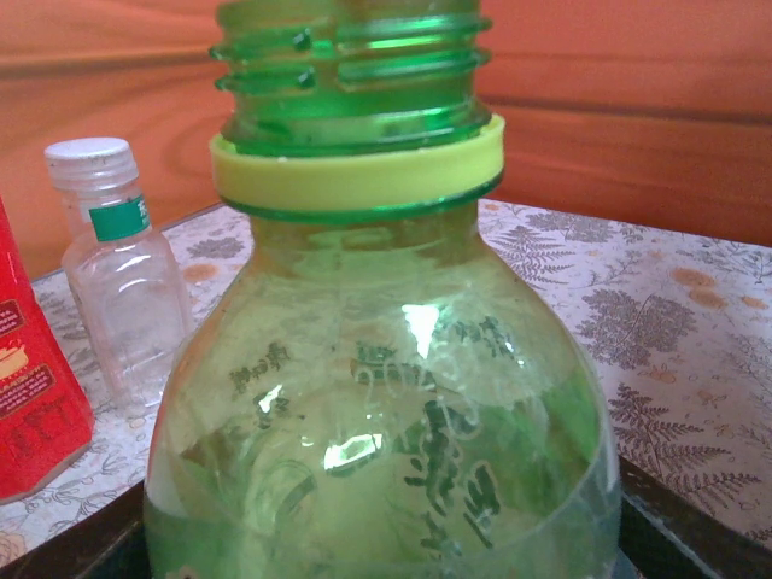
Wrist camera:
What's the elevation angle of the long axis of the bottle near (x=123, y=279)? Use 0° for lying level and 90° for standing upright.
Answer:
84 deg
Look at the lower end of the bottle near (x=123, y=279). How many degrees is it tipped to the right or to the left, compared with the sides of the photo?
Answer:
13 deg right
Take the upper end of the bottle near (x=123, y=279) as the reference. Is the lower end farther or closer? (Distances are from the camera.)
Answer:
Farther
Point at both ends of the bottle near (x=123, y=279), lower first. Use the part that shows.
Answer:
(x=154, y=411) and (x=91, y=138)
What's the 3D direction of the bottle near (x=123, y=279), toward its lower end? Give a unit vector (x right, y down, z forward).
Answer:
[-0.01, 0.92, 0.40]
